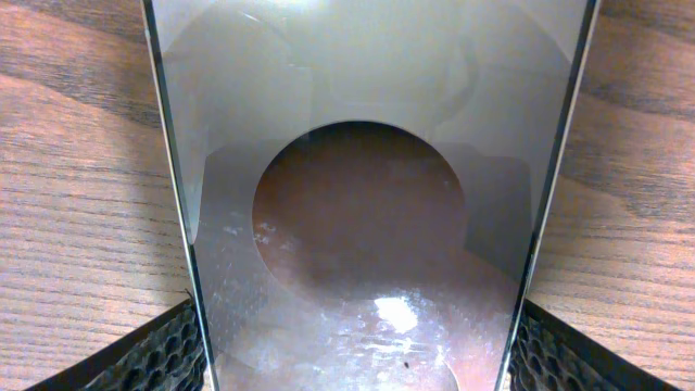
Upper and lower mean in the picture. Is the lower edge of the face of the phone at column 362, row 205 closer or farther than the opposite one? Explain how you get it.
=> Normal (right, down, forward): x=0.00, y=0.37, z=-0.93
Result: farther
